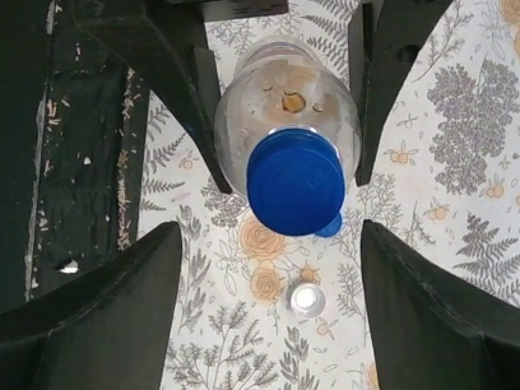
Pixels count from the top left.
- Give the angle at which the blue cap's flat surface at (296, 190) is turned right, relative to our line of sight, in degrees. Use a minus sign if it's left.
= 0
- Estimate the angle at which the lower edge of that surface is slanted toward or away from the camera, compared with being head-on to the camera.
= 16° away
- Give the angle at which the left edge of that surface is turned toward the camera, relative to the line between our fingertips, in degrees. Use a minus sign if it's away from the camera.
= -2
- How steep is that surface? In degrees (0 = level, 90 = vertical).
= 18°
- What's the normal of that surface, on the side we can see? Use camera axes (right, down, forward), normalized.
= [-0.07, 0.29, -0.95]
